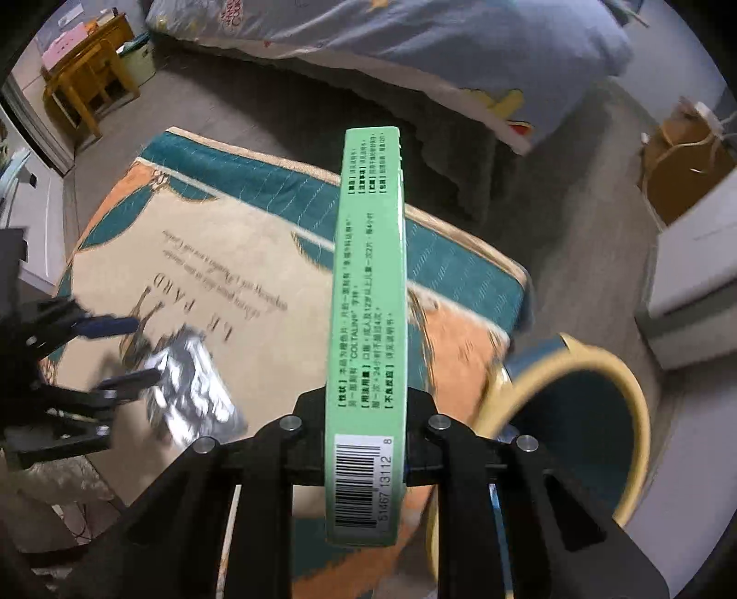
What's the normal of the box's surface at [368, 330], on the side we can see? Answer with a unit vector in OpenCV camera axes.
[-0.07, -0.29, -0.95]
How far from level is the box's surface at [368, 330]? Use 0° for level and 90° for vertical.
6 degrees
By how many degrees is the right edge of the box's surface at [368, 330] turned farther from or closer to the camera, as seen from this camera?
closer by 4 degrees
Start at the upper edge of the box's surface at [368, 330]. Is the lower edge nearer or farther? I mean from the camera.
nearer
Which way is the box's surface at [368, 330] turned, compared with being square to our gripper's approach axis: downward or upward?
up
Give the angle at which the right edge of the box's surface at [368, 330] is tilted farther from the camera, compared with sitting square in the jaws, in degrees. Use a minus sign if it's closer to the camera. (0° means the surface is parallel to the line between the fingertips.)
-5
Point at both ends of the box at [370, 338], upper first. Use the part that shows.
[374, 126] and [363, 547]
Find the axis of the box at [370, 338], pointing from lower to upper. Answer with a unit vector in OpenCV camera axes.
[0.02, -0.96, 0.29]
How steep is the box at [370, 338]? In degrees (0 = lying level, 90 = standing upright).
0 degrees
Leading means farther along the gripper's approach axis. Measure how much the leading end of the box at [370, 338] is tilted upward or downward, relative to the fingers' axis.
up by 59 degrees
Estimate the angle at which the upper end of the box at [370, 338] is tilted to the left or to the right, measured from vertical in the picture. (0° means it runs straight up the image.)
right by 1 degree
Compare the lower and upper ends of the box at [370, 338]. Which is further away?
upper
